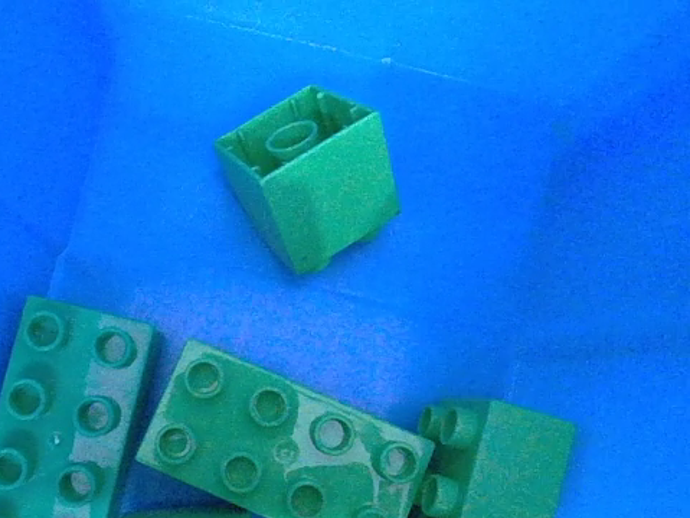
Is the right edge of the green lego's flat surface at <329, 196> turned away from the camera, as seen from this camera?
yes
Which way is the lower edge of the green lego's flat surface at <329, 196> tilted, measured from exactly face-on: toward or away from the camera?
away from the camera
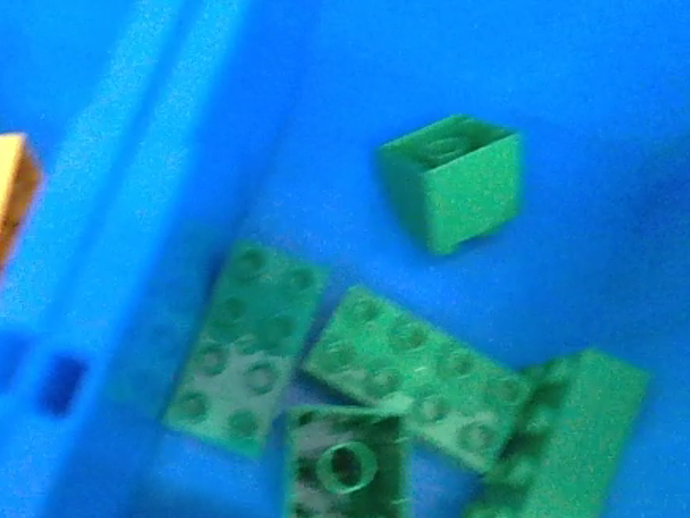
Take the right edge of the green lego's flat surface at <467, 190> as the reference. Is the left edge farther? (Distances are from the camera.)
no
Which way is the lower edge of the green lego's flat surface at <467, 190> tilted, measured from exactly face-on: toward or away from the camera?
away from the camera
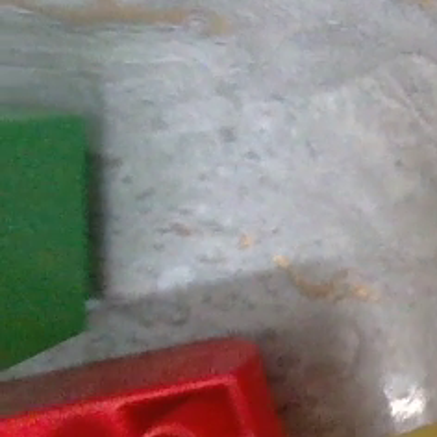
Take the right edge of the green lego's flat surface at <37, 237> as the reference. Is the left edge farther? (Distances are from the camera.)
no
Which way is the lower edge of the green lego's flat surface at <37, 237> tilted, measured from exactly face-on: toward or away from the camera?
away from the camera
